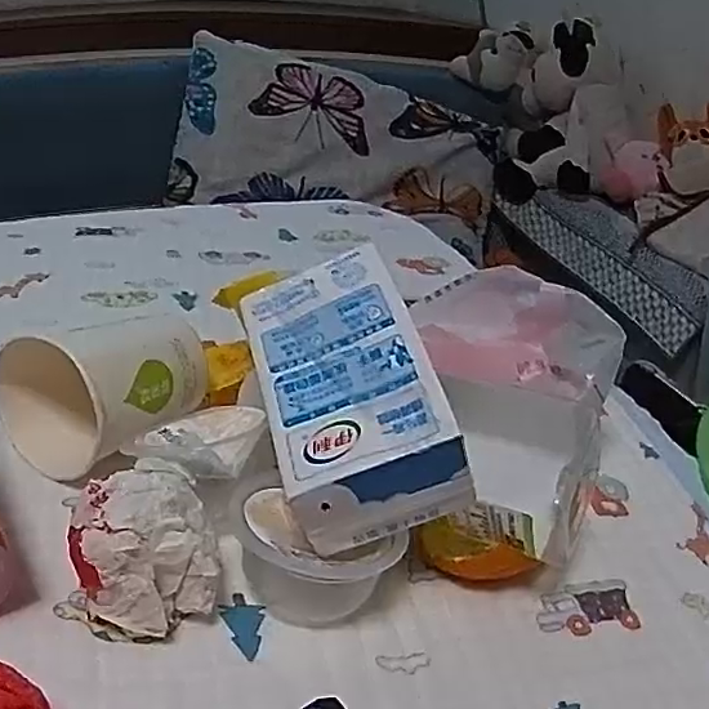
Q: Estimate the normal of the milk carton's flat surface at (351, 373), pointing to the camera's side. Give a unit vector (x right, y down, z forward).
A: [-0.28, -0.63, -0.73]
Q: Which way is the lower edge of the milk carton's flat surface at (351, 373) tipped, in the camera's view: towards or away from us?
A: towards
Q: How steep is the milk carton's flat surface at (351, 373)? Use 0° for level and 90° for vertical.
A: 32°
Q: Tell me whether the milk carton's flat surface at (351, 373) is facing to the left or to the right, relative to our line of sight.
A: left
